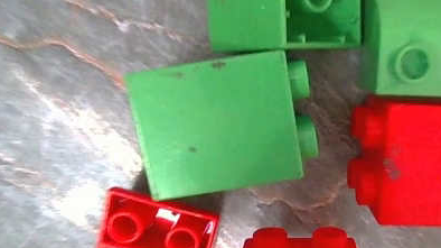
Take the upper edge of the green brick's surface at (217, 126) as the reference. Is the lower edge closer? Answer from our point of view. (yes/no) no
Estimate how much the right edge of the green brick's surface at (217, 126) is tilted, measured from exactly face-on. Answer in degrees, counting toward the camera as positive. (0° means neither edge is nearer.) 9
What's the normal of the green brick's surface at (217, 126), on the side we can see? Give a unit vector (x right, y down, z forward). x=-0.15, y=0.14, z=-0.98
